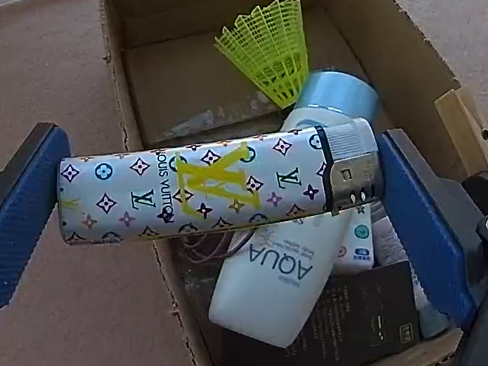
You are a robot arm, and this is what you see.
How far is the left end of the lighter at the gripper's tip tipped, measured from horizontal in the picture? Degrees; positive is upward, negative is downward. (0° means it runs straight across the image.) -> -9
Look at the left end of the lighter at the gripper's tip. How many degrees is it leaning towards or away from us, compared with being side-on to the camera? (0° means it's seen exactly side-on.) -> towards by 4°
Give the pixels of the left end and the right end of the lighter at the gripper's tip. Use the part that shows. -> x=56, y=207 and x=378, y=155
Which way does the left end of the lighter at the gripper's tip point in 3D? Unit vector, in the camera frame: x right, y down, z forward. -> (-0.98, 0.18, -0.11)
